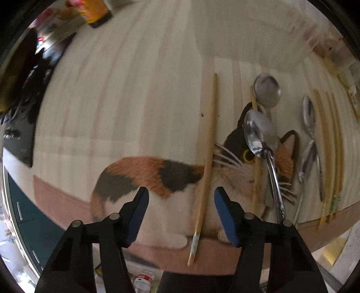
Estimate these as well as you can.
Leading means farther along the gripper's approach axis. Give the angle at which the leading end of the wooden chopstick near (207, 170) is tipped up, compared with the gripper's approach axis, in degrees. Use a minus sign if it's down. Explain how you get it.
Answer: Ends: upper (214, 73); lower (190, 266)
Axis, lower to upper (right, down, forward): x=0.12, y=-0.99, z=0.09
Fingers: x=-0.01, y=-0.22, z=0.98
Result: 72
